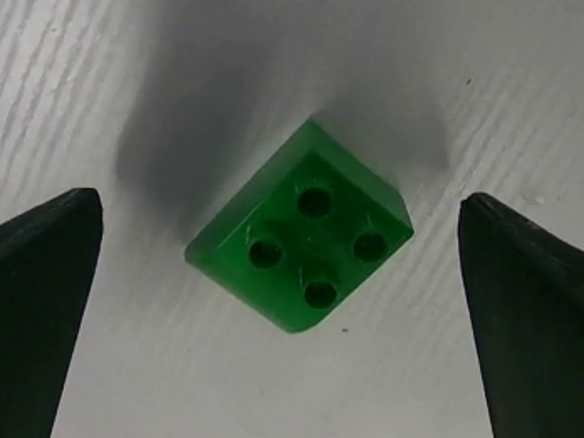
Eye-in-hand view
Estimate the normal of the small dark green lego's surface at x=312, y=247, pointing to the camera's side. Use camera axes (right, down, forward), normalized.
x=0.04, y=0.46, z=-0.89
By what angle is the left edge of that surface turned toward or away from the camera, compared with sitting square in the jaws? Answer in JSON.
{"direction": "toward", "degrees": 3}
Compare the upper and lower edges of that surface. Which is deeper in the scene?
the lower edge
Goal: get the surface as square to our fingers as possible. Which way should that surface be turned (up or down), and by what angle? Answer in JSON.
{"turn": "down", "degrees": 31}
